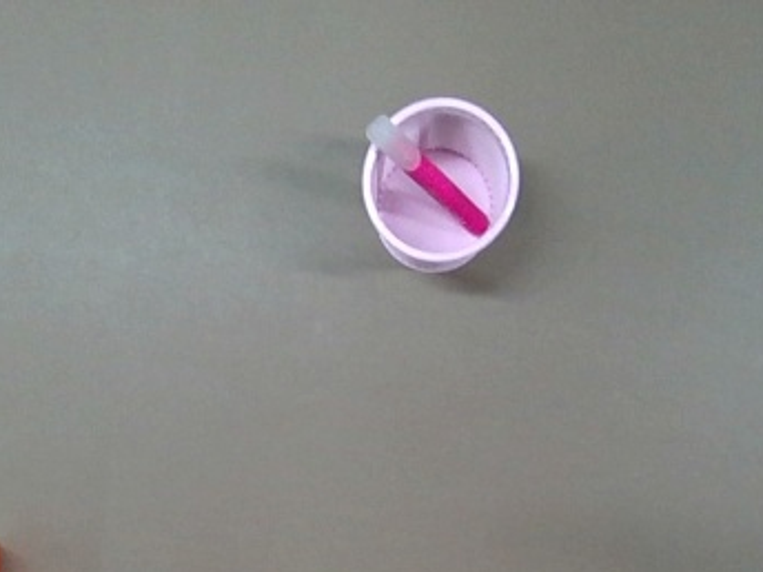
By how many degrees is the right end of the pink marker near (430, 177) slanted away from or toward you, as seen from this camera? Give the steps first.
Ends: right (485, 230); left (372, 122)
Axis, left to right (right, down, forward): x=0.56, y=0.38, z=0.74
Result: 46 degrees away
